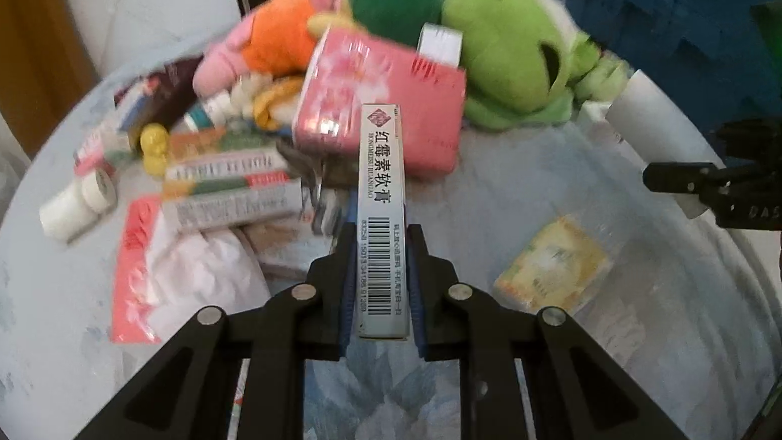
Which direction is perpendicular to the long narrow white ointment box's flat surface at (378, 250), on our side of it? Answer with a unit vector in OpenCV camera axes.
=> [0.04, -0.30, -0.95]
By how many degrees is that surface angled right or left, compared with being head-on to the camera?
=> 0°.
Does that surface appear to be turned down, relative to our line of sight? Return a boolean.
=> False
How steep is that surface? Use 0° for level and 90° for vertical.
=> 15°.
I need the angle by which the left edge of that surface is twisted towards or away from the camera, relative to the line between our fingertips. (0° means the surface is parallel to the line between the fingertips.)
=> 1° away.
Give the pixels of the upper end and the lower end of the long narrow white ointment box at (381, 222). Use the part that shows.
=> (380, 103) and (381, 340)
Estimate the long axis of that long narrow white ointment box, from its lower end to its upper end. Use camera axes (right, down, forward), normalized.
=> [-0.02, -0.94, 0.33]
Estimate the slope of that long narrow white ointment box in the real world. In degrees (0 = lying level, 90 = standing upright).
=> 13°.
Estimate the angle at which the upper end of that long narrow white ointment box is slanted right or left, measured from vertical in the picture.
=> 0°.
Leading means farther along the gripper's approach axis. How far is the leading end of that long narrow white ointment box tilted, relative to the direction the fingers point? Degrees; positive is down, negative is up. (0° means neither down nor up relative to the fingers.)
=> -43
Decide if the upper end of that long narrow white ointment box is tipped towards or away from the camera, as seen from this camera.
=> Away.
